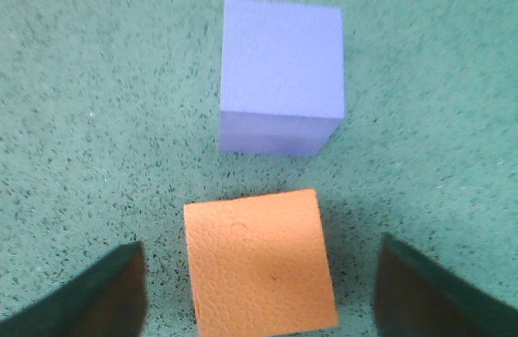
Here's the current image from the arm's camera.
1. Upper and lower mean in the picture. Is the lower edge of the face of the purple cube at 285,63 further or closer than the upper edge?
closer
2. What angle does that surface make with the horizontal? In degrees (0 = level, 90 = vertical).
2 deg
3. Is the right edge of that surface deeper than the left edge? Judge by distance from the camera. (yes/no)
yes
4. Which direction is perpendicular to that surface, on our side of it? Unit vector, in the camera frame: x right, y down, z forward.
[0.08, -0.27, -0.96]
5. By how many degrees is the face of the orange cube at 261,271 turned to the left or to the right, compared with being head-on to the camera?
6 deg right
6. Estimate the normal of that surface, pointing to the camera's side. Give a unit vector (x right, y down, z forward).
[0.10, -0.29, -0.95]
